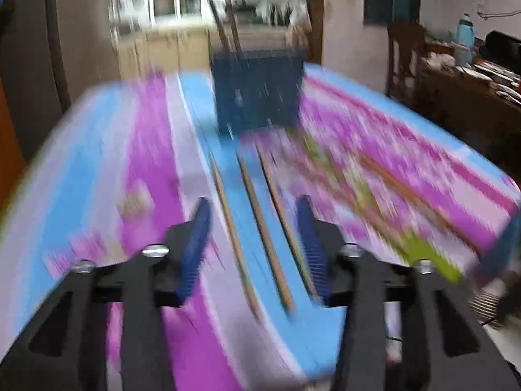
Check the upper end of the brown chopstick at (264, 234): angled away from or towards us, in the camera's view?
Away.
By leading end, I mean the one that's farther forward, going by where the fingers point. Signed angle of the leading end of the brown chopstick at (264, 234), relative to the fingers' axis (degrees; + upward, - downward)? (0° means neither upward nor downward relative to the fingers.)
12
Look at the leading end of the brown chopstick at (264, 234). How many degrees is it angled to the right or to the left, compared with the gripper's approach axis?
11° left.
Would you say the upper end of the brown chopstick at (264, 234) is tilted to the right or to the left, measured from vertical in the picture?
Left.
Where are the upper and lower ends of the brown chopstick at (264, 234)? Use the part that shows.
(239, 154) and (291, 312)
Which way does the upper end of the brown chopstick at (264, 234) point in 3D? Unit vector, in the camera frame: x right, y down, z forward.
x=-0.23, y=-0.64, z=0.73
